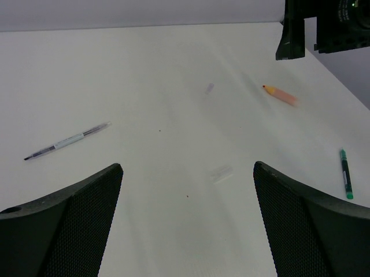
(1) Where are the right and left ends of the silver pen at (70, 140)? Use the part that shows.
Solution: (110, 123) and (24, 160)
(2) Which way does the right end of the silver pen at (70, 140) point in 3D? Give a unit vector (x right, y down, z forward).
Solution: [0.76, -0.43, 0.49]
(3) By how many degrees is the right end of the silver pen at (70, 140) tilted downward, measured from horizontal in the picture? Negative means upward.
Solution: -23
